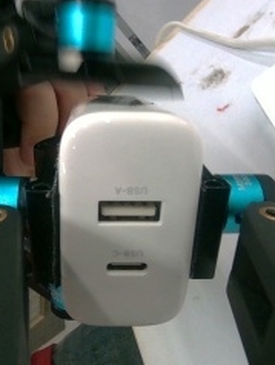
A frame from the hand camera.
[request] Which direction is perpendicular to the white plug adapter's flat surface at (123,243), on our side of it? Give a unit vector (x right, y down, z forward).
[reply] x=0.15, y=0.29, z=-0.94
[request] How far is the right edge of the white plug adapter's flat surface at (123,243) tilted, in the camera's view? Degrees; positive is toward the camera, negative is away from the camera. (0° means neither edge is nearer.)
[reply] -7
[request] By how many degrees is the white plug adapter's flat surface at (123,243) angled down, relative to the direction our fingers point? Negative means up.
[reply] -1
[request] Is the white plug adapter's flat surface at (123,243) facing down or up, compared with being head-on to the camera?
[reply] Down.
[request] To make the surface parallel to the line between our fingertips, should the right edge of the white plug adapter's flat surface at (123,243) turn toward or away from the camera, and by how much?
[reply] 0 degrees.
